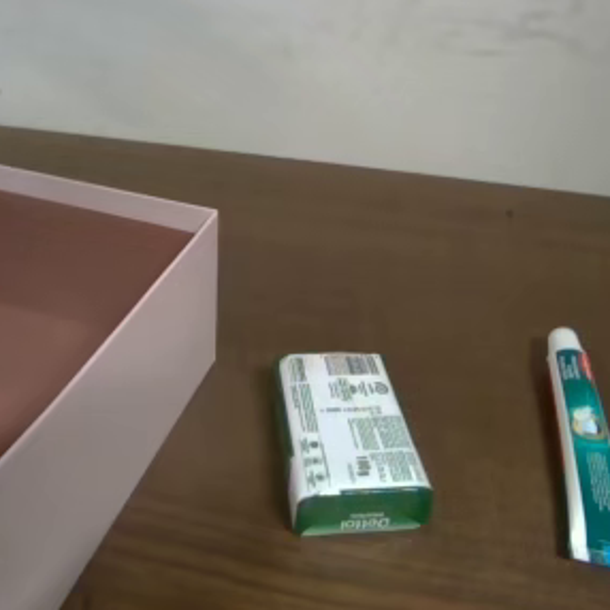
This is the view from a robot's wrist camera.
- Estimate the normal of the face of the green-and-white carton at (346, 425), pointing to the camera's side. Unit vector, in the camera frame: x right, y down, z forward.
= x=0.05, y=-0.81, z=-0.58
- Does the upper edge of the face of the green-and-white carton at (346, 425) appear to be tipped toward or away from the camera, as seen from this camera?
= away
